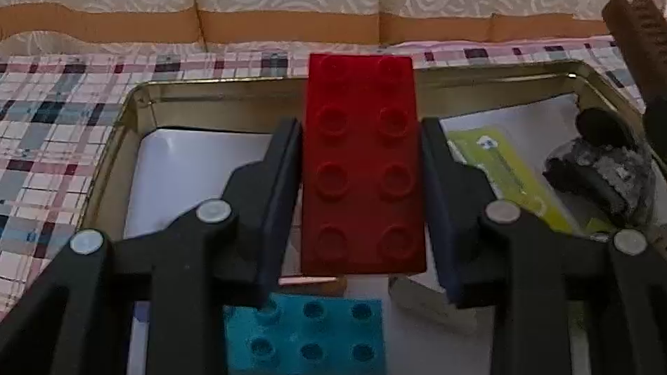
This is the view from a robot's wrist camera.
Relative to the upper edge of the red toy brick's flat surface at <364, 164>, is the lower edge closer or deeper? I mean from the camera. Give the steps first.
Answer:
Normal (right, down, forward): (-0.01, -0.25, -0.97)
Result: Closer
